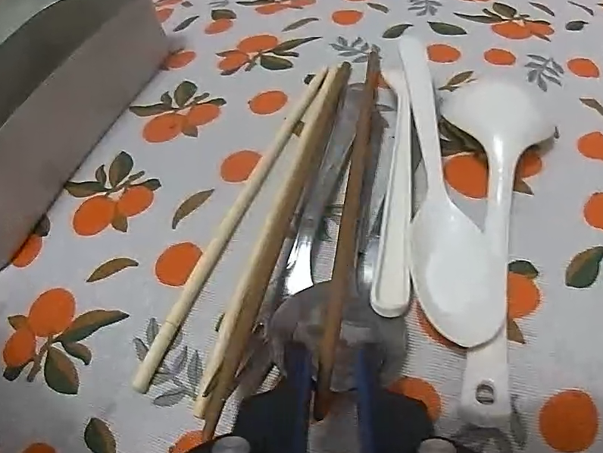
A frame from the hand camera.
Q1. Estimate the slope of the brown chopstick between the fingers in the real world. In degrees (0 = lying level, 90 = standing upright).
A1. 4 degrees.

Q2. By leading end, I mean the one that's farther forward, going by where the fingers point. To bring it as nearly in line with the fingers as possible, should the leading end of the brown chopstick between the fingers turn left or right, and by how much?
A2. Turn it left by 10 degrees.

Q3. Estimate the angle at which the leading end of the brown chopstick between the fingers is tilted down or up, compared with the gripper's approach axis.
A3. Up by 36 degrees.

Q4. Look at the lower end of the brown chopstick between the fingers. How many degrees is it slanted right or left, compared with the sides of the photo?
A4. Left by 9 degrees.

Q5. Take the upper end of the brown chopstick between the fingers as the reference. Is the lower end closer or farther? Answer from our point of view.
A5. Closer.

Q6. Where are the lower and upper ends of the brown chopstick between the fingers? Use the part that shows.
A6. x=317, y=418 and x=376, y=49

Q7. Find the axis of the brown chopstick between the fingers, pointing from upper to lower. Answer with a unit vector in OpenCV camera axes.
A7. [-0.18, 0.74, -0.65]

